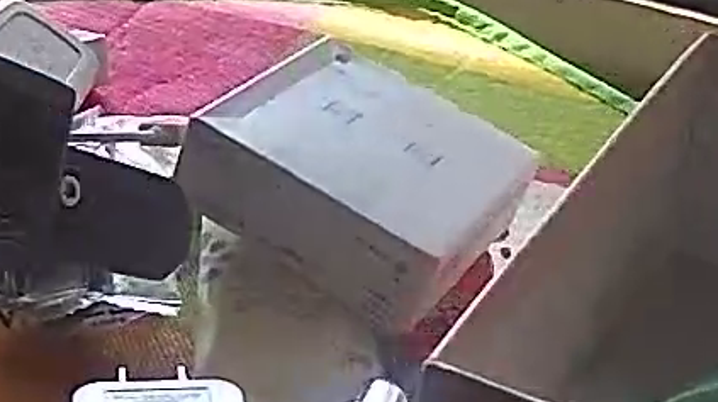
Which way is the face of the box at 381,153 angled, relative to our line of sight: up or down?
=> up
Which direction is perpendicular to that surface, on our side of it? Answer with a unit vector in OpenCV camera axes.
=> x=0.28, y=-0.78, z=-0.56
